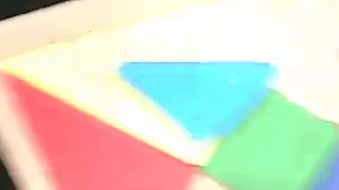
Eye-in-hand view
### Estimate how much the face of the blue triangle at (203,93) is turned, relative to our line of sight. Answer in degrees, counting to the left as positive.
-4

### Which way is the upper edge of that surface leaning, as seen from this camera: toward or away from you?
Toward me

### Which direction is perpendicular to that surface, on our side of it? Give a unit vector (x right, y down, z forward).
(0.01, 0.33, -0.94)

